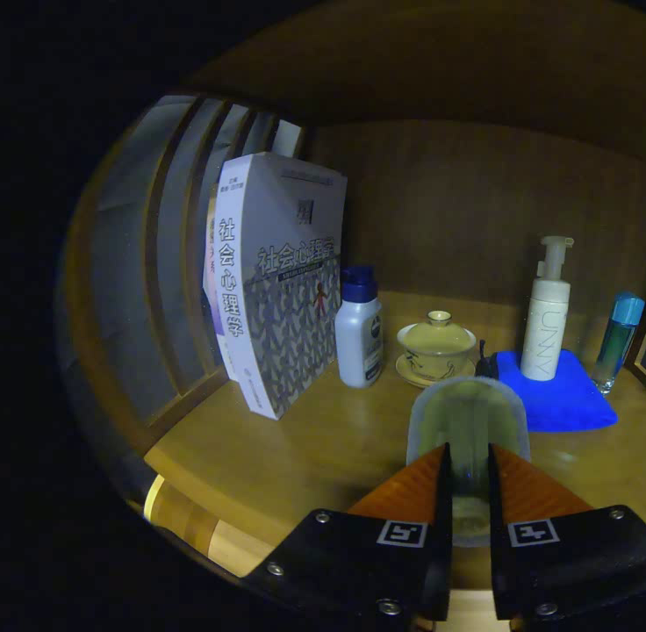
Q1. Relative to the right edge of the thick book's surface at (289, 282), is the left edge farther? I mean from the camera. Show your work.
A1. Normal (right, down, forward): x=0.87, y=0.11, z=-0.48
Result: No

